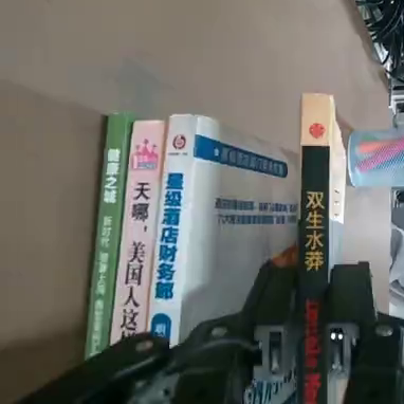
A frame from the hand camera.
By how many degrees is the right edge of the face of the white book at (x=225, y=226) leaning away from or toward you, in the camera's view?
58 degrees away
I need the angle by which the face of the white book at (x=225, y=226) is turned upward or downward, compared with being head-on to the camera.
6 degrees down
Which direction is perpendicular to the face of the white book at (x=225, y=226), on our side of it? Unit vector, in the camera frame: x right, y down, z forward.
(0.81, 0.03, -0.58)
